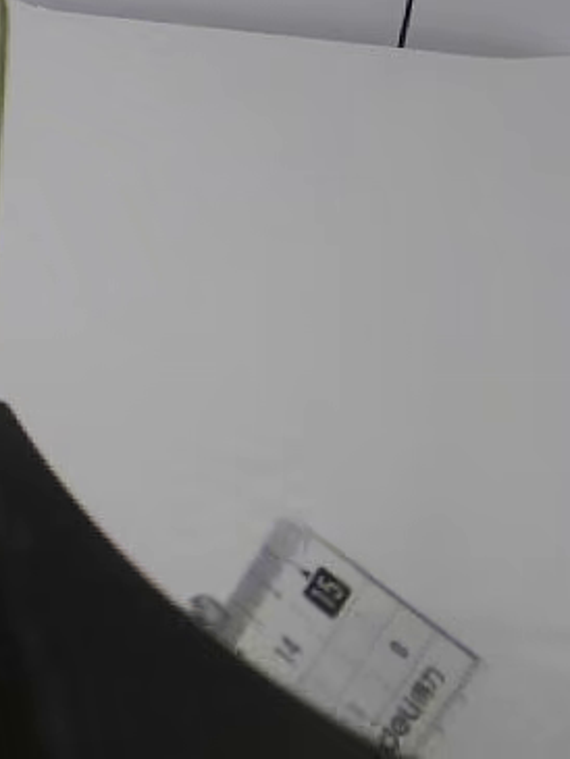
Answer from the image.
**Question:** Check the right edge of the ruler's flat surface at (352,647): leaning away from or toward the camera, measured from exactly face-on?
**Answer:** Toward the camera.

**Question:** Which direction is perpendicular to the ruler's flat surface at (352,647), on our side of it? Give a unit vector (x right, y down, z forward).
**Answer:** [-0.32, -0.04, -0.95]

